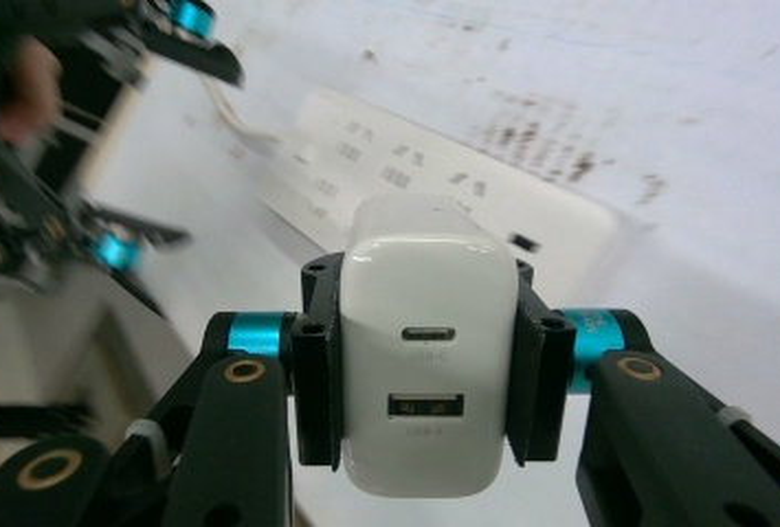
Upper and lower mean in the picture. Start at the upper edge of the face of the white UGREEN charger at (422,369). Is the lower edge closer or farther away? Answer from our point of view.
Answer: farther away
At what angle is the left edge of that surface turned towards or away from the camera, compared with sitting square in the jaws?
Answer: away from the camera by 1°
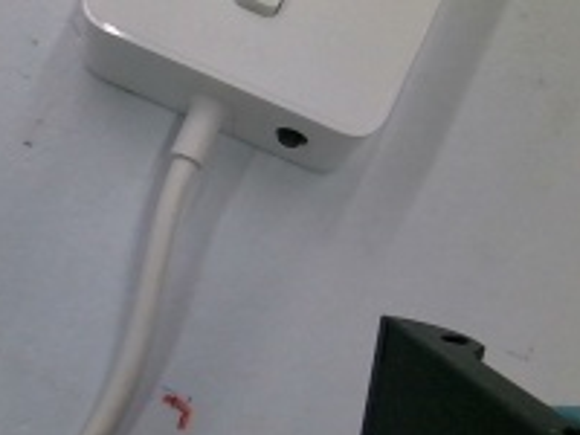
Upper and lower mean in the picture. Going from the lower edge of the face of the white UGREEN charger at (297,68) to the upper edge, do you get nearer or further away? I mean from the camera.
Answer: further away
